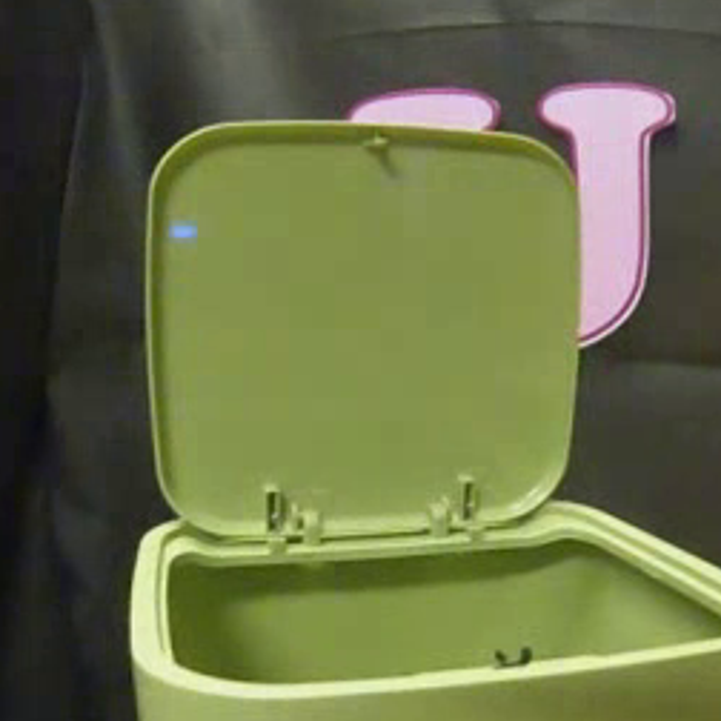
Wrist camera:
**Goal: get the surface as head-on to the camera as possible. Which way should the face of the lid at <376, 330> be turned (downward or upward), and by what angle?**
Turn it up by 4 degrees

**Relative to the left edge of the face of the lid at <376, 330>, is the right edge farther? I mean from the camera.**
Yep

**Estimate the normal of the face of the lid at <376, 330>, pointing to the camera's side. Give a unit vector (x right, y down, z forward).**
[0.18, 0.10, -0.98]

